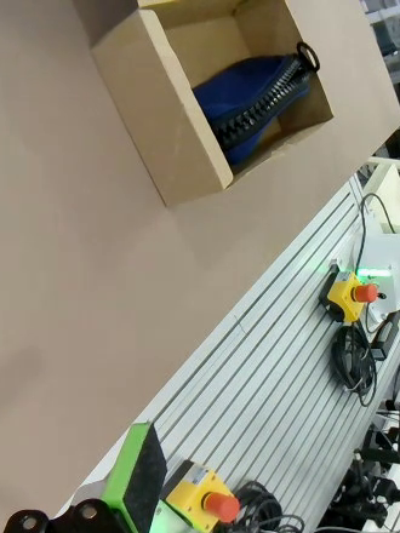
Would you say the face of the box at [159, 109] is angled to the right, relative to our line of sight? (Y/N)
N

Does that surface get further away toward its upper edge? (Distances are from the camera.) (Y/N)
N

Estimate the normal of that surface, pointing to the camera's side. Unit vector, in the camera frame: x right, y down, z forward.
x=-0.59, y=0.55, z=-0.59

